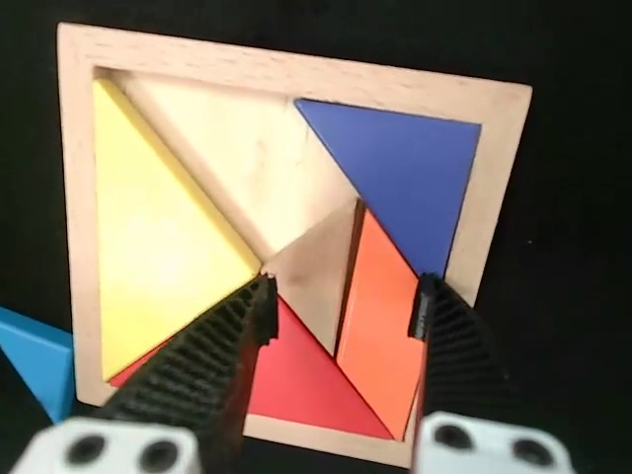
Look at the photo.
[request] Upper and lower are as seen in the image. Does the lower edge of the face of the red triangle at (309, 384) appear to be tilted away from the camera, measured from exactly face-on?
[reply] Yes.
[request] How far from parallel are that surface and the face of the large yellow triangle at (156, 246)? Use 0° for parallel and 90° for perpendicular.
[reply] 2 deg.
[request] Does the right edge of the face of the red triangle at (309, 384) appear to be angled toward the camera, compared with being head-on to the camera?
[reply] Yes.
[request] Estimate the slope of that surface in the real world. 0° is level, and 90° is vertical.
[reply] 1 deg.
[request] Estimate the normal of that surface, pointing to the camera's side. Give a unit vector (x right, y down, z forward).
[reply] [-0.17, 0.31, -0.94]
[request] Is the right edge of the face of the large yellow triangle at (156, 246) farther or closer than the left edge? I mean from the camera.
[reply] Closer.
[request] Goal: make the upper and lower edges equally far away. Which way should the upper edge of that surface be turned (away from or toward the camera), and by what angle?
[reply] Turn it 19 deg away from the camera.
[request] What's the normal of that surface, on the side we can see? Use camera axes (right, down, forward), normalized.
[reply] [-0.15, 0.27, -0.95]
